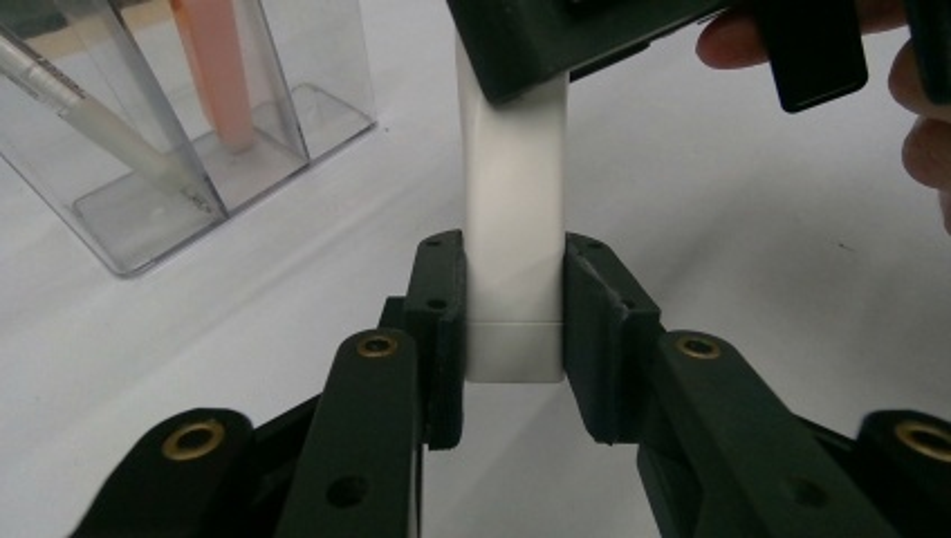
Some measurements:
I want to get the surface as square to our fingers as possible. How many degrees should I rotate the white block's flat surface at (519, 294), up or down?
turn it 10° down
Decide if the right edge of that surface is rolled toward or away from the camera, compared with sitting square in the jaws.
toward
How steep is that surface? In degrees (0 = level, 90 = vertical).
48°
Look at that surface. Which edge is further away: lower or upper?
lower
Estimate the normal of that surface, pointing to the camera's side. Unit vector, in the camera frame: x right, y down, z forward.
[-0.21, 0.13, -0.97]
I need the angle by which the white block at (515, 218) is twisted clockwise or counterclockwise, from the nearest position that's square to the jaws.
0°
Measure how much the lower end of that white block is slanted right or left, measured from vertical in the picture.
0°
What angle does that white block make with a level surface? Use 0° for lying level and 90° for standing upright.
41°
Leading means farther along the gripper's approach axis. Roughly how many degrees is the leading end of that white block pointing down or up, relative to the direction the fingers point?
75° up
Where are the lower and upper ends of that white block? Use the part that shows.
(515, 382) and (514, 43)
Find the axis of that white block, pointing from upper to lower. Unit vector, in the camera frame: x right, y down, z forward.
[0.01, 1.00, 0.04]
